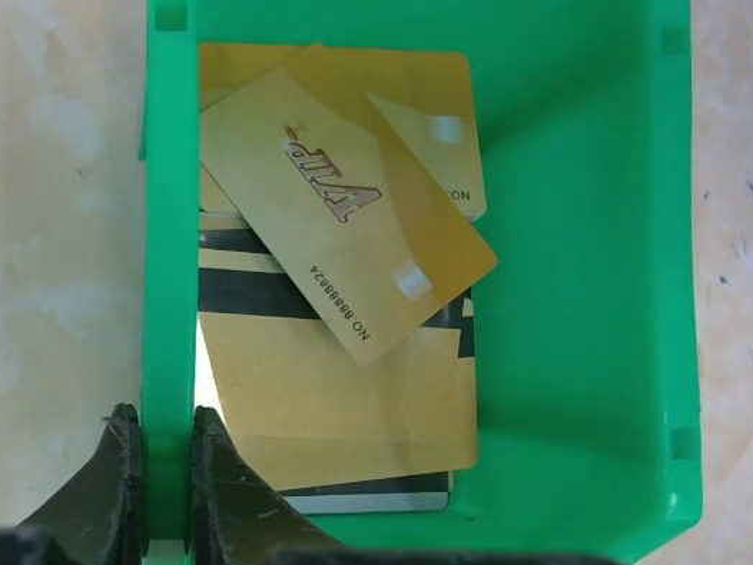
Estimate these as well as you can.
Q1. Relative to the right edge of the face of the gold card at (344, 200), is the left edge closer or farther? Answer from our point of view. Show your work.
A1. Normal (right, down, forward): x=0.41, y=-0.21, z=-0.89
Result: closer

